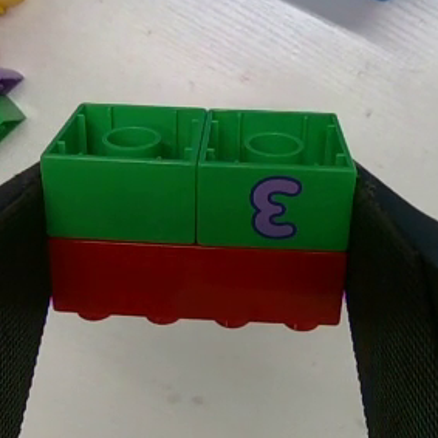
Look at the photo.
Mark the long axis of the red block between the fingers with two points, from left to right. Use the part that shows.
(45, 276) and (345, 291)
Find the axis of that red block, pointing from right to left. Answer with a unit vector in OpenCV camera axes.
x=-1.00, y=-0.05, z=0.02
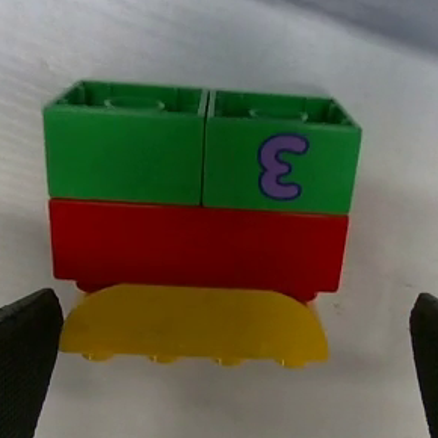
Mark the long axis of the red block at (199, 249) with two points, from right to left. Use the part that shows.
(345, 258) and (47, 239)
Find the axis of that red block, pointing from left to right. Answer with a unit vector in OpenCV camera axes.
x=1.00, y=0.07, z=0.02
